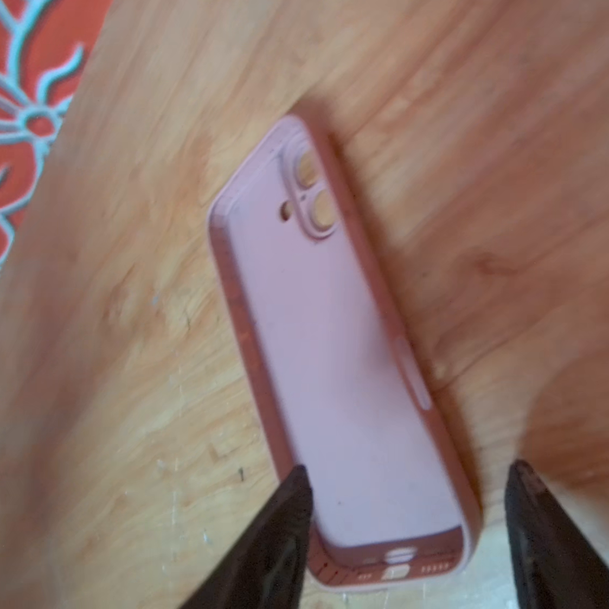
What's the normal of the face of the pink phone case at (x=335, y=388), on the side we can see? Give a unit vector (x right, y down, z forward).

(-0.73, 0.09, -0.67)

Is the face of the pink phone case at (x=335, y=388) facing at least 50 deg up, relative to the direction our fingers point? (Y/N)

N

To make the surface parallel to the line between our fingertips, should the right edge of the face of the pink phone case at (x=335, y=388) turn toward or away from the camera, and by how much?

turn it 32 deg away from the camera

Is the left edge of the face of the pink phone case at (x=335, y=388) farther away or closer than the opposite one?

farther away

